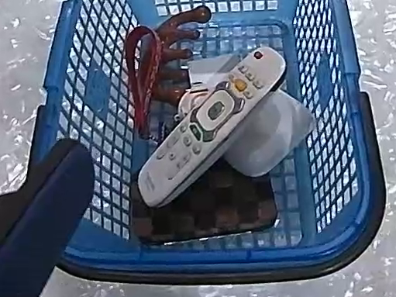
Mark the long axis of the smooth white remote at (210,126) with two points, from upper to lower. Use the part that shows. (278,53) and (141,199)
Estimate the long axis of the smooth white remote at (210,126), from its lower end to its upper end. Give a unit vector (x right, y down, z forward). x=0.67, y=-0.72, z=-0.17
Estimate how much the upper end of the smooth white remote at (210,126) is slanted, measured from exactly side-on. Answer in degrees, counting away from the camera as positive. -7
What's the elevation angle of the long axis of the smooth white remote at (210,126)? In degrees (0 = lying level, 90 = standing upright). 19°
